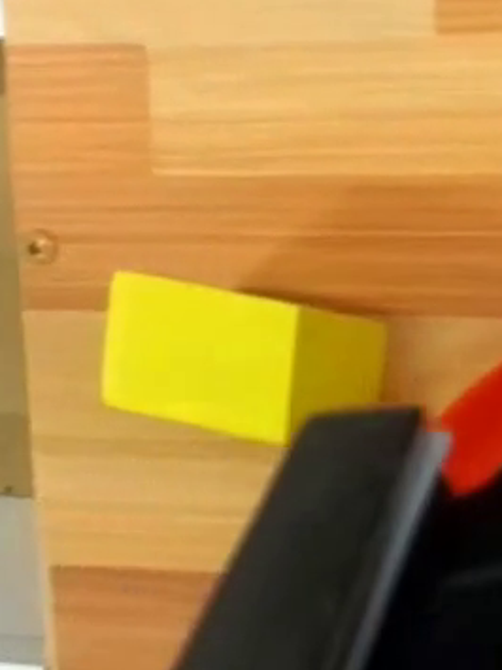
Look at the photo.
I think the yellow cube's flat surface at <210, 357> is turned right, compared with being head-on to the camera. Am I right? no
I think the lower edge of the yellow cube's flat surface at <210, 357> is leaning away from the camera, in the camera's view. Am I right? yes
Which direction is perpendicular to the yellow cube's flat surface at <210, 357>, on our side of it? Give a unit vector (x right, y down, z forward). [-0.55, 0.21, -0.81]
